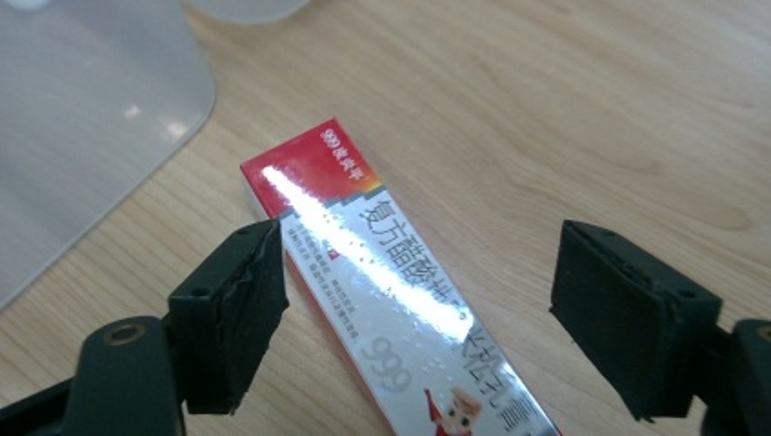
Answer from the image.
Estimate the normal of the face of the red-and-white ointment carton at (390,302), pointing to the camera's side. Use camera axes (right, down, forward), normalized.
(0.05, -0.35, -0.94)

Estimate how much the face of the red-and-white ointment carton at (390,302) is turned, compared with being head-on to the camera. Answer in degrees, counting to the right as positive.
4

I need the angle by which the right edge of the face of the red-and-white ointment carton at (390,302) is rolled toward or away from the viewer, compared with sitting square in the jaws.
3° away from the viewer

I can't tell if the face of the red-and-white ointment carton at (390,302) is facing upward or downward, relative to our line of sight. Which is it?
Upward

